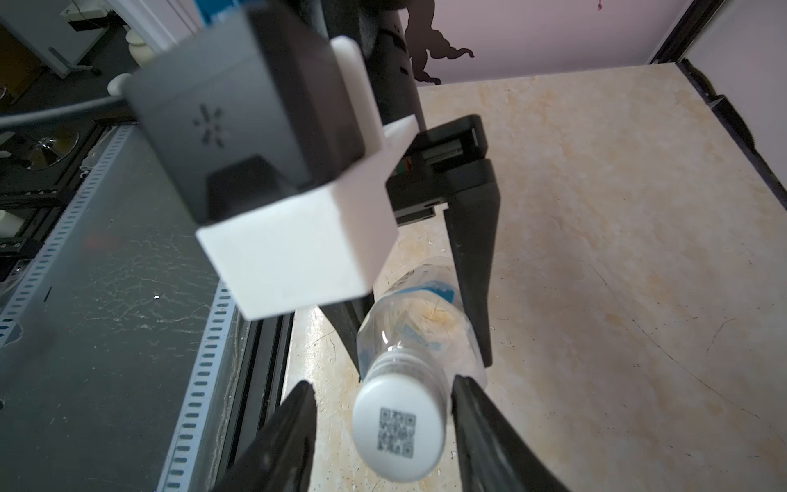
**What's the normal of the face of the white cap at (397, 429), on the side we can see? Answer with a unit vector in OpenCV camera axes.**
(-0.21, -0.05, -0.98)

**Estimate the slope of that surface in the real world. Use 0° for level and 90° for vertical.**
25°

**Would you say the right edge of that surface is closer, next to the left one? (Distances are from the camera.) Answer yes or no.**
Yes

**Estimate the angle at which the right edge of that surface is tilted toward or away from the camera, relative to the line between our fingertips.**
Toward by 14°

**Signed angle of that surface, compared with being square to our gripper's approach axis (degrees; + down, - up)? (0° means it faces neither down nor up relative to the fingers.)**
-31

